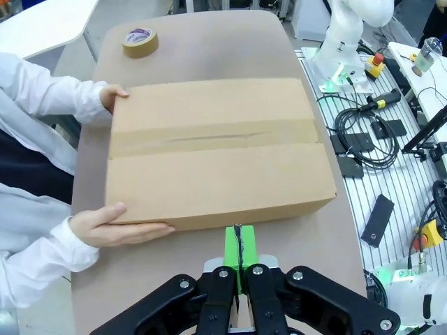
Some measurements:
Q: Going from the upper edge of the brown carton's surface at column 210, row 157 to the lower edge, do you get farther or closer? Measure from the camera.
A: Closer.
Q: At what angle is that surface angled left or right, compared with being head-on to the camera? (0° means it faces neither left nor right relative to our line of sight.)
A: 2 degrees right.
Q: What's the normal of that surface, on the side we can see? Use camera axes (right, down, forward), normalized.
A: x=0.08, y=-0.35, z=-0.93
